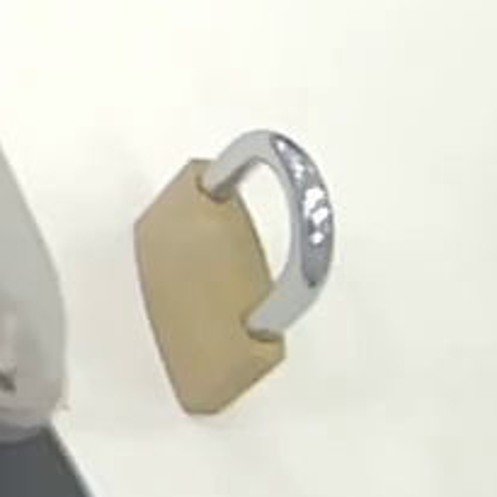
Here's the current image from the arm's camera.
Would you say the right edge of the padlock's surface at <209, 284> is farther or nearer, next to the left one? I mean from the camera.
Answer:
nearer
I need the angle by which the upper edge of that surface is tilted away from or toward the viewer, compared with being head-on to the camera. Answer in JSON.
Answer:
{"direction": "away", "degrees": 4}
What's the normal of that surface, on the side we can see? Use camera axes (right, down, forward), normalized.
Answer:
x=-0.85, y=-0.04, z=-0.53
